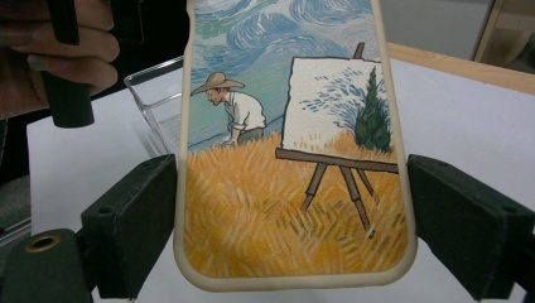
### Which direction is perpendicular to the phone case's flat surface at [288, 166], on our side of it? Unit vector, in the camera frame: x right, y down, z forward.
[-0.04, -0.29, -0.96]

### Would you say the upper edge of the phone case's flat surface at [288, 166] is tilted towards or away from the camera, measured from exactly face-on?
away

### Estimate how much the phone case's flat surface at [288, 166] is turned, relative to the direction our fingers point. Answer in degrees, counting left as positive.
3

